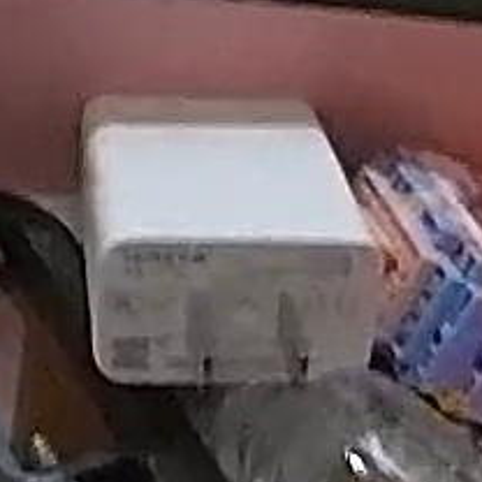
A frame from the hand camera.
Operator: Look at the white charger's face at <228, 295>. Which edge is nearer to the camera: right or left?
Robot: left
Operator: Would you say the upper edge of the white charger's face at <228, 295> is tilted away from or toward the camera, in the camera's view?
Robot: toward
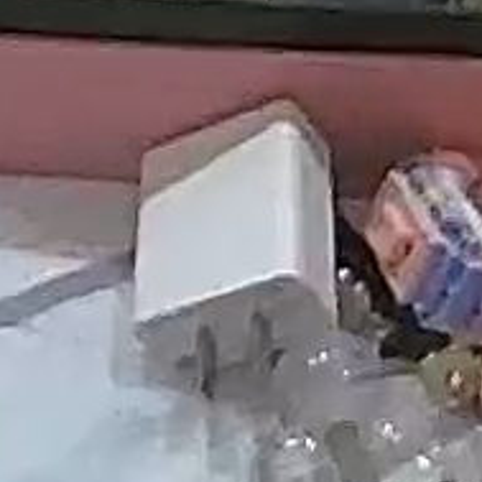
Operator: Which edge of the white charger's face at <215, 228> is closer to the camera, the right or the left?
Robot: right
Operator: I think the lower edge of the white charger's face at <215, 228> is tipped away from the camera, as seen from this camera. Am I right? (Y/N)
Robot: N
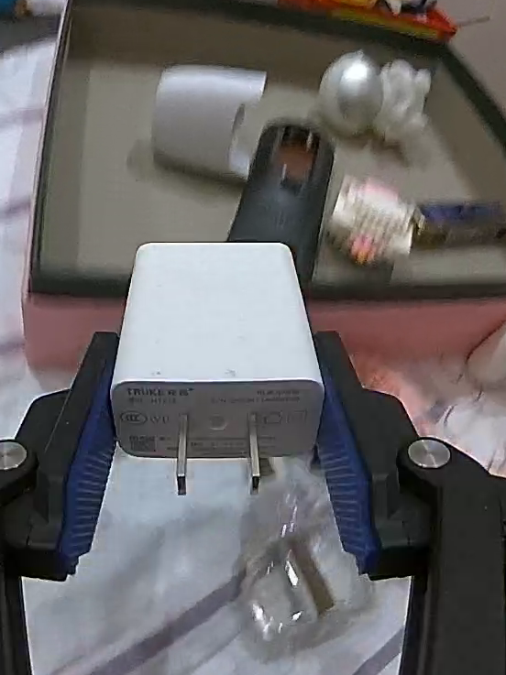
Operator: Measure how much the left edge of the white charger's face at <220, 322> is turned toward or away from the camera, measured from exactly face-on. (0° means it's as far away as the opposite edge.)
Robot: away by 4°
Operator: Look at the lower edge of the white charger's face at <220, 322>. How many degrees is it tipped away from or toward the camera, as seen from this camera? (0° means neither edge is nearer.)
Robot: toward by 44°
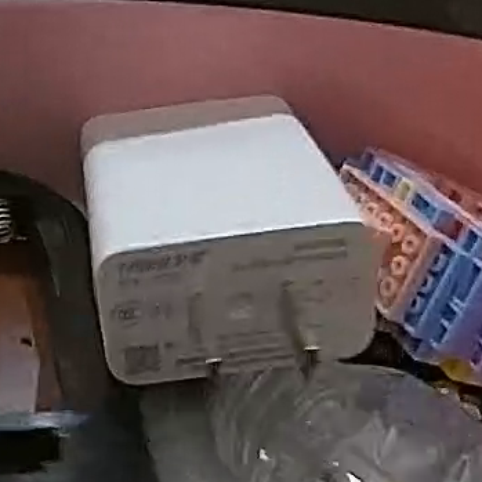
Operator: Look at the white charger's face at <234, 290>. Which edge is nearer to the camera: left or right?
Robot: left
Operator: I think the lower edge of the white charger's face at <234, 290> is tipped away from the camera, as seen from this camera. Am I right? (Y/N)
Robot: Y
